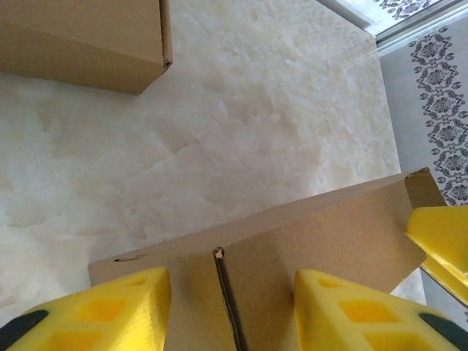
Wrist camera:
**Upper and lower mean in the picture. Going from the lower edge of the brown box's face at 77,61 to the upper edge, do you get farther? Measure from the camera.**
No.

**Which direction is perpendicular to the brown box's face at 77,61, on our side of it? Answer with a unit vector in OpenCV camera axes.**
[0.15, 0.97, -0.19]

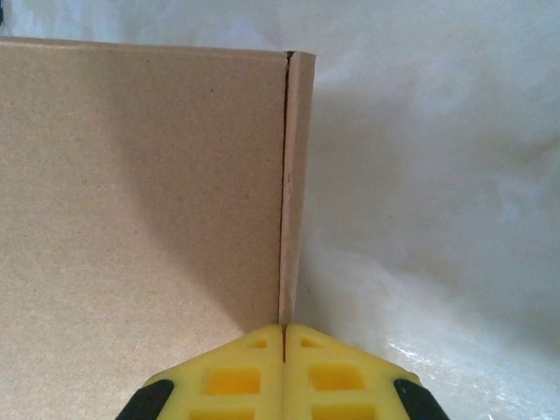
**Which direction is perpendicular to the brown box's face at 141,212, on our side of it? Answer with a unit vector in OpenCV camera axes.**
[0.00, 0.32, -0.95]

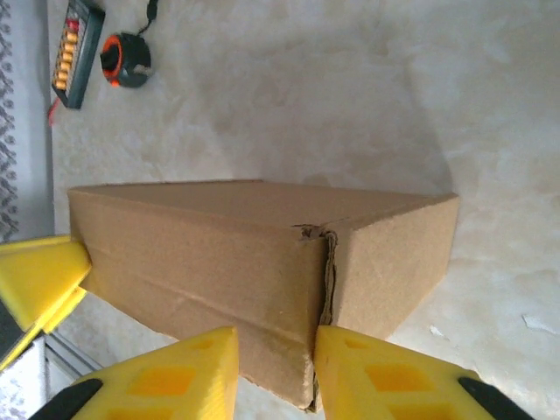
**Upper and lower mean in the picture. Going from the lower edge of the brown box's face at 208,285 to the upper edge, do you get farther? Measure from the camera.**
No.

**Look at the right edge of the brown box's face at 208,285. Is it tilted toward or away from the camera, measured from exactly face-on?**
Toward the camera.

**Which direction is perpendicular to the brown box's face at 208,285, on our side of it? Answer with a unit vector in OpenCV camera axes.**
[-0.63, 0.14, -0.76]

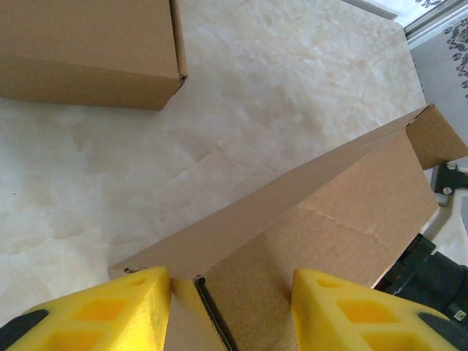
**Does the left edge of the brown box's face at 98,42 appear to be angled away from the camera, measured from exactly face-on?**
No.

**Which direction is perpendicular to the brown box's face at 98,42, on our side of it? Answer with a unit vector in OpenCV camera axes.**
[0.52, -0.22, -0.82]

